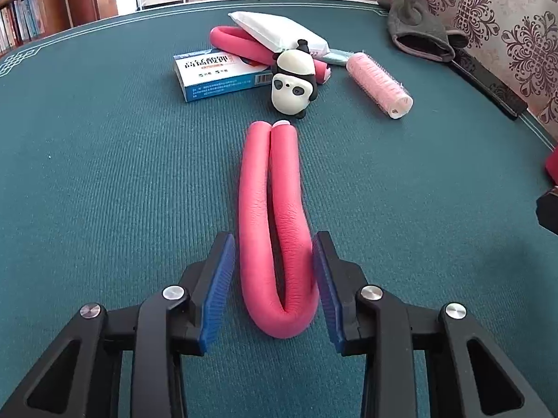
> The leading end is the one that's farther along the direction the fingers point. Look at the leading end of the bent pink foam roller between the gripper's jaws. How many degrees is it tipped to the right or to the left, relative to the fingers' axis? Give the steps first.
Ends: upper [265, 120]; lower [284, 338]
Axis, lower to upper (right, down, forward): (-0.09, -0.87, 0.49)
Fingers: (-0.03, -0.41, 0.91)
Result: Left by 5°
